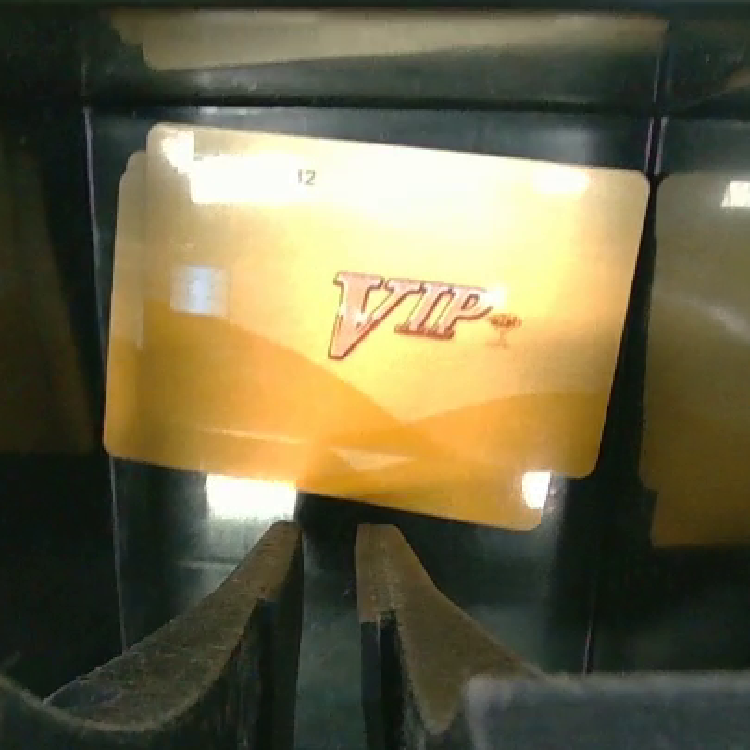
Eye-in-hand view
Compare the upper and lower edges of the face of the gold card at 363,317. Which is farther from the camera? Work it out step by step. Normal (right, down, forward): (-0.10, 0.22, -0.97)
Result: lower
